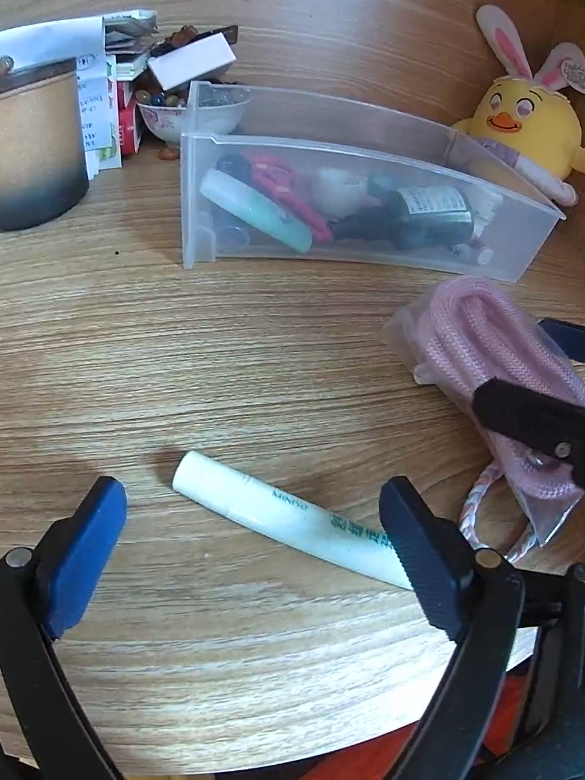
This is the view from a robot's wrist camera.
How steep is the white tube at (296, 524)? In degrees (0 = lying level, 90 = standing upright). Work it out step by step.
Ends: right (419, 573); left (177, 465)
Axis, left to right (right, down, forward): (0.91, 0.41, -0.08)
Up: (0.18, -0.56, -0.81)
Result: 0 degrees.

